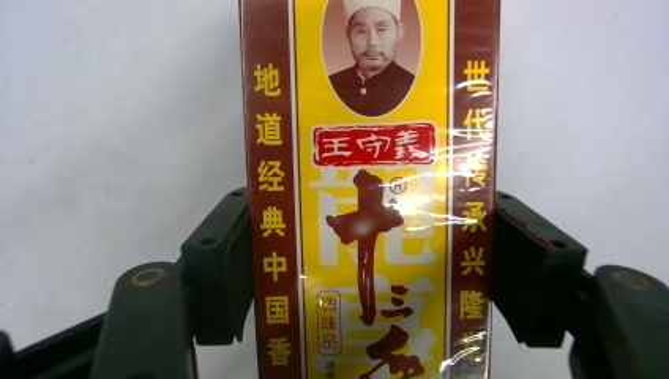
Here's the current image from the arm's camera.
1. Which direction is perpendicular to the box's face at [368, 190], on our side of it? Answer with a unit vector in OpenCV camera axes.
(0.00, 0.13, -0.99)
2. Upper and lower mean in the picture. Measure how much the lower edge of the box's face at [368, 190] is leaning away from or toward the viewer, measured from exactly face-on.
8° away.
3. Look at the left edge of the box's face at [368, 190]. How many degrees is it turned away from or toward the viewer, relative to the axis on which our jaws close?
0°.
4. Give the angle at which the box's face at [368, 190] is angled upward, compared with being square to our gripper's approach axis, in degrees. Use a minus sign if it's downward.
10
